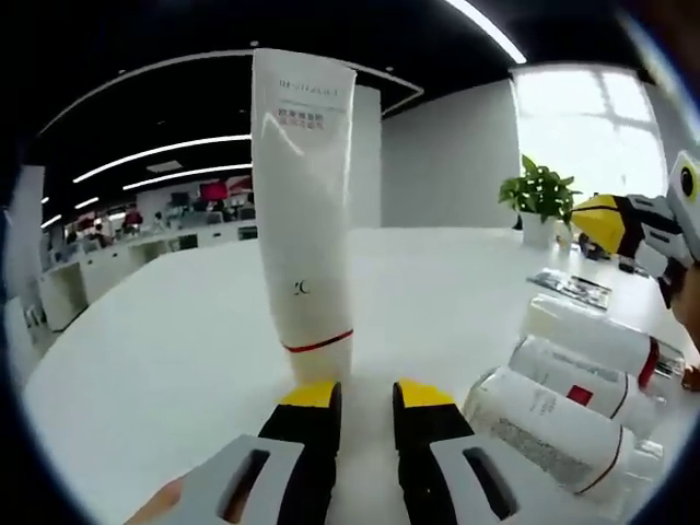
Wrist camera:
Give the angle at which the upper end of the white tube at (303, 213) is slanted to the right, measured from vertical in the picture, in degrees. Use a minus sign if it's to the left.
-1
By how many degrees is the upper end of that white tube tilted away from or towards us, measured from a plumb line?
1° away
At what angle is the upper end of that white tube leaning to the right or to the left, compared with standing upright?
0°
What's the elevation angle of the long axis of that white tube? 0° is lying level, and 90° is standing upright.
88°
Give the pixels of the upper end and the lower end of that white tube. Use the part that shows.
(311, 45) and (318, 385)
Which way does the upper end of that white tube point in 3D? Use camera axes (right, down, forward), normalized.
x=-0.02, y=-0.98, z=-0.20
